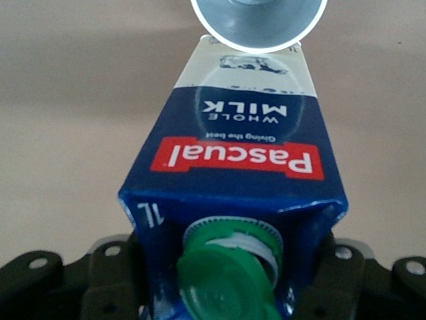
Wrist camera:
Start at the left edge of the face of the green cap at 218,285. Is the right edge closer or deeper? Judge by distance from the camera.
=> closer
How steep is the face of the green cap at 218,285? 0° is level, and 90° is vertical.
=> 22 degrees
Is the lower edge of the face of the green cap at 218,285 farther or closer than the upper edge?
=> farther
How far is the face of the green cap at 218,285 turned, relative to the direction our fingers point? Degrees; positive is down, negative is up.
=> 6
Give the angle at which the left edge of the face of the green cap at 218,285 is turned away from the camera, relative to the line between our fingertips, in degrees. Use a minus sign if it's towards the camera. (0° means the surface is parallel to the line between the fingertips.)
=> 14
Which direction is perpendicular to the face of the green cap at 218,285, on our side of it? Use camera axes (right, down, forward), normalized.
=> (-0.36, 0.37, -0.86)
